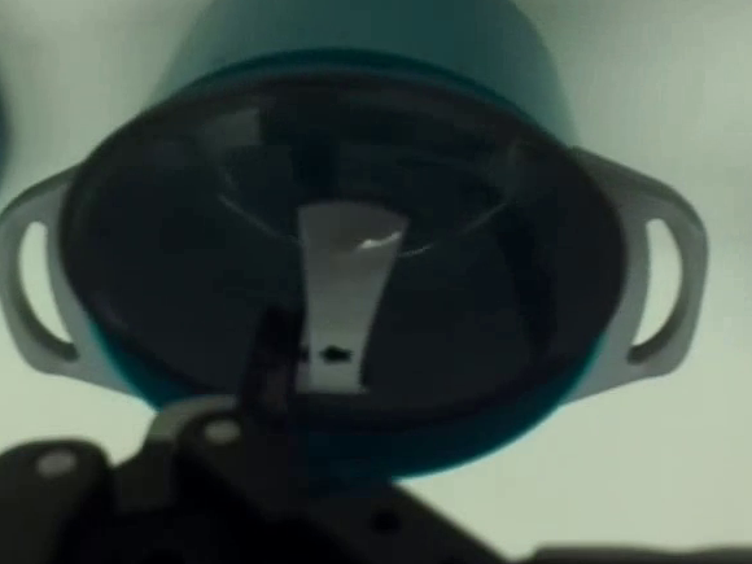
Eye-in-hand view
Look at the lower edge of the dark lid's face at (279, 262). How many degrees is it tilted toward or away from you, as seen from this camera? Away by 40°.
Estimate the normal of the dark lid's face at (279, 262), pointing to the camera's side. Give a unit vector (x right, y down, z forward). [-0.03, 0.66, -0.75]
